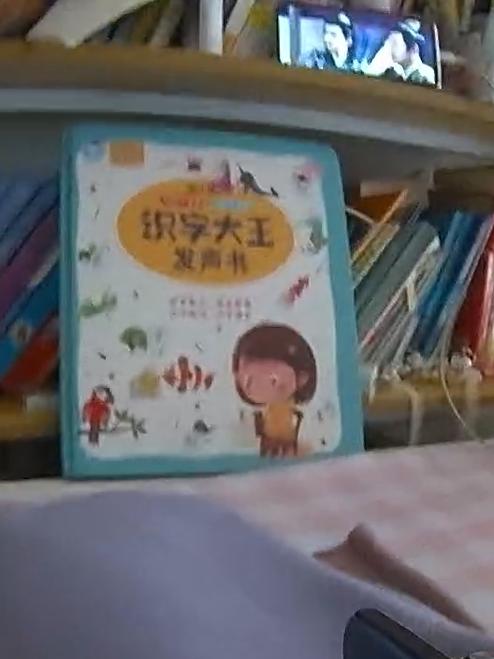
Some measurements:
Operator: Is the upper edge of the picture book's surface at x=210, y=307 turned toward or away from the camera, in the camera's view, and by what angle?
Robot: 15° away.
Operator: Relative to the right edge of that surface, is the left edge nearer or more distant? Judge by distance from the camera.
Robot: Nearer.
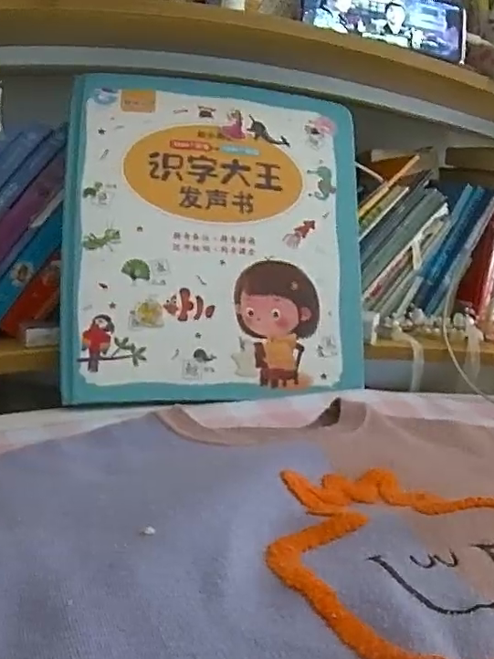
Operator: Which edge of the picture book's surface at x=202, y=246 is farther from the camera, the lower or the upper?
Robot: Upper.
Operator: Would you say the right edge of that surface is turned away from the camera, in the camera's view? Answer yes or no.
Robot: Yes.
